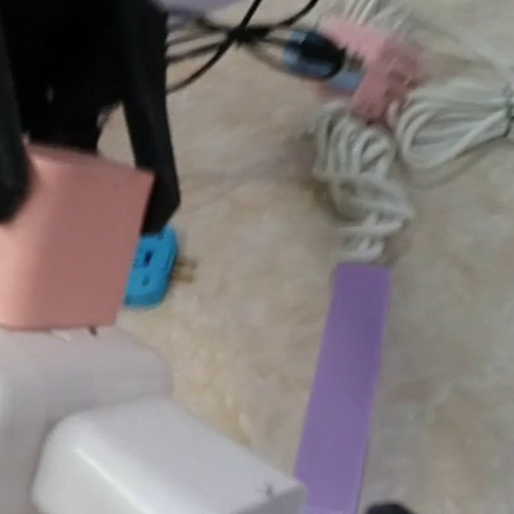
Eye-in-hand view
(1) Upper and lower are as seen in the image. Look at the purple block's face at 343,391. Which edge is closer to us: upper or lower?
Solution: lower
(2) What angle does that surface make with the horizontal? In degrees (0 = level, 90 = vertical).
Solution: 1°
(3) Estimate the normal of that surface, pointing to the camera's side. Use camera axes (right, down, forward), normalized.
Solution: [-0.10, -0.65, -0.75]
